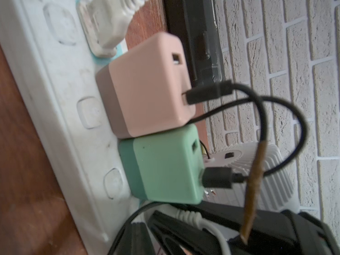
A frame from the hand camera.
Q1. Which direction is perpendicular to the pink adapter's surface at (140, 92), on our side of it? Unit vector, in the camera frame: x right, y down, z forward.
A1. [-0.29, 0.25, -0.93]

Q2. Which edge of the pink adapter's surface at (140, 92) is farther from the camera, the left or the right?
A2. Left

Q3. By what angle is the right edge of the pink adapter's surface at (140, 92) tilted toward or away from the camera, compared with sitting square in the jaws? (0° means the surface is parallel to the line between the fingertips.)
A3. 28° toward

